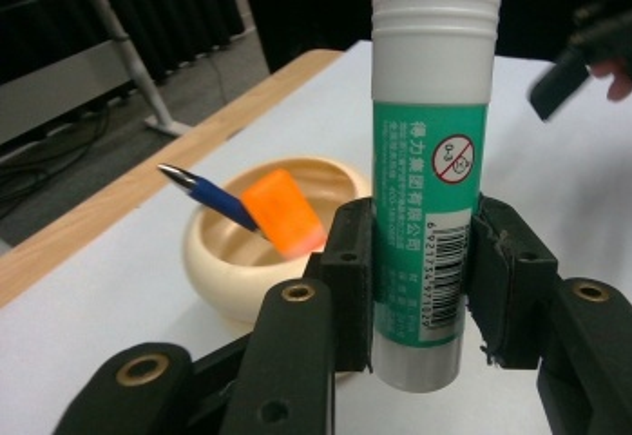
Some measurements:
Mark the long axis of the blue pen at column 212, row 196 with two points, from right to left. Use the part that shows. column 260, row 226 and column 160, row 163
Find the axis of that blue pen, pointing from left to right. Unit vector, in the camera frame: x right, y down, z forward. [0.78, 0.54, 0.30]
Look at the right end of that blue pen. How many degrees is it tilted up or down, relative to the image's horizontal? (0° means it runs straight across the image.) 32° down.
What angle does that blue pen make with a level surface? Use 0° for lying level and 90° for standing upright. 49°.
